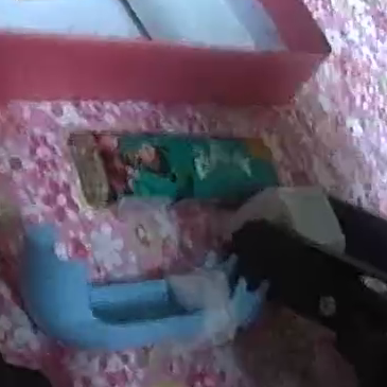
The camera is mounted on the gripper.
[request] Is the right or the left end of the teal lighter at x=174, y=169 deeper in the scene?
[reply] right
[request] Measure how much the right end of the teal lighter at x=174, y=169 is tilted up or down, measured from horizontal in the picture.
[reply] 0 degrees
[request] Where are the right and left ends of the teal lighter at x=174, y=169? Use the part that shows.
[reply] x=279, y=169 and x=67, y=168
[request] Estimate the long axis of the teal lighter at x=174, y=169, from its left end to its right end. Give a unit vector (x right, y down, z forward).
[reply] [0.74, -0.01, 0.67]
